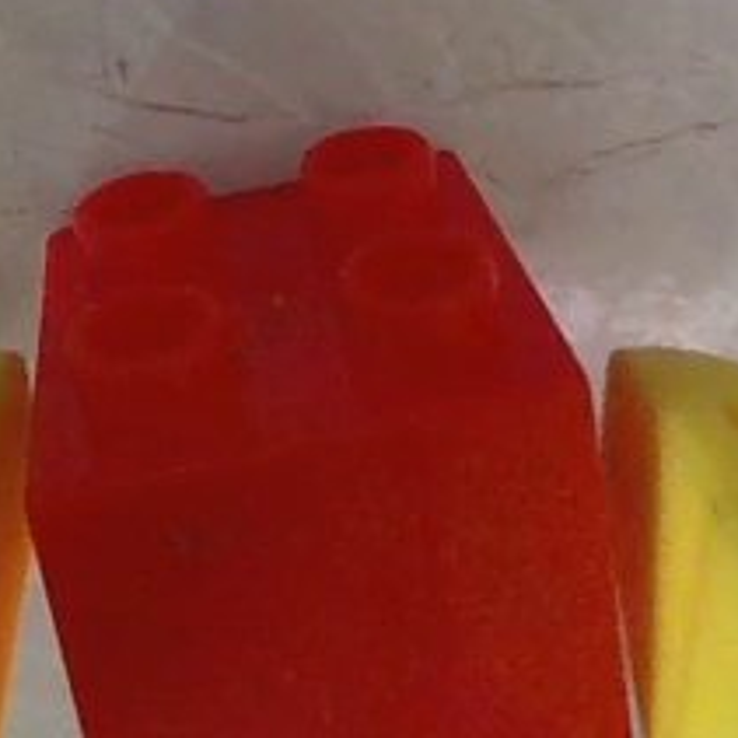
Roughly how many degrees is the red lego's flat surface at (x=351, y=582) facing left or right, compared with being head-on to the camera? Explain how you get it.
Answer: Normal (right, down, forward): (0.17, 0.52, -0.84)
Result: 12 degrees right
